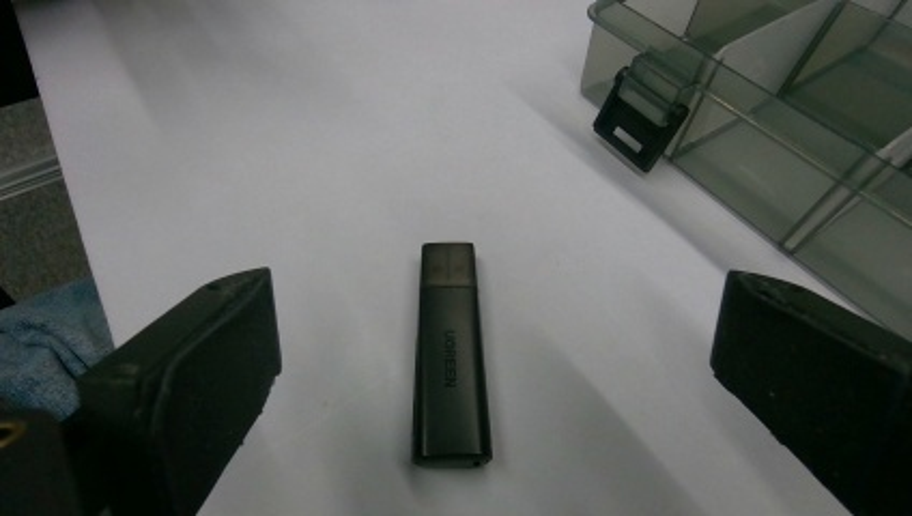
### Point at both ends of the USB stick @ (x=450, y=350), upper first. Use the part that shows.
(x=445, y=243) and (x=455, y=467)

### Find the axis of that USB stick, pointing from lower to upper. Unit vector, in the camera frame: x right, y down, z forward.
(-0.05, -0.81, 0.59)

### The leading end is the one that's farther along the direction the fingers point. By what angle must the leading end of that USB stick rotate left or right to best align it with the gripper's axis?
Turn it 3° right

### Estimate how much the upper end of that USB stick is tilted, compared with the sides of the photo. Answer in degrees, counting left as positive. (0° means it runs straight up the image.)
2

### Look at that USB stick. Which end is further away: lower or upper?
Upper

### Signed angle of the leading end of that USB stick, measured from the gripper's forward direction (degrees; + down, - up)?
-36

